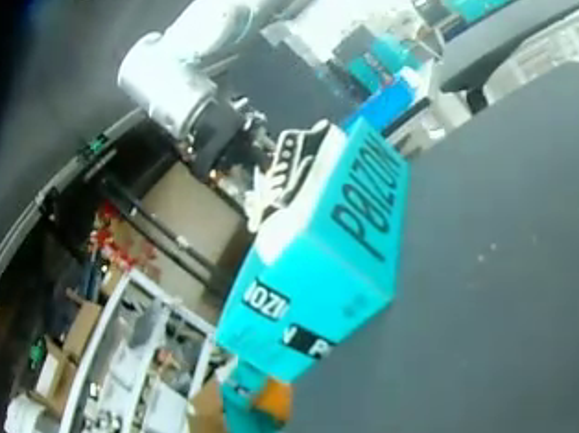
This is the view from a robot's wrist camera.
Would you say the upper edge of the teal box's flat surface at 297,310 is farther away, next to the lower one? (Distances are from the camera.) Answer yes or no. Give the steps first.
Normal (right, down, forward): x=-0.27, y=0.52, z=-0.81
Result: no

